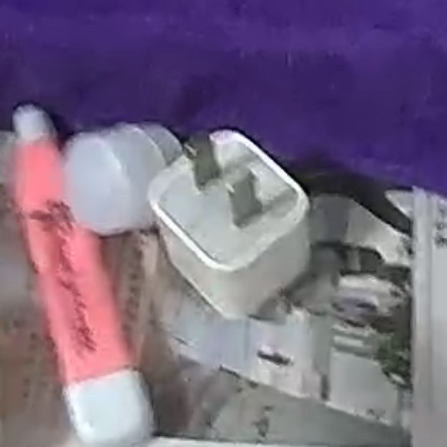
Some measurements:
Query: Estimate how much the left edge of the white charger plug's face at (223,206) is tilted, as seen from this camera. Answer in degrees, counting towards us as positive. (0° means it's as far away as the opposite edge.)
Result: -5
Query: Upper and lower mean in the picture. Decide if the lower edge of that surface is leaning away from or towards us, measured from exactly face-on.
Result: Towards
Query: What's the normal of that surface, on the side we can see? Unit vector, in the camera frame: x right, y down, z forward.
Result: x=-0.07, y=-0.39, z=-0.92
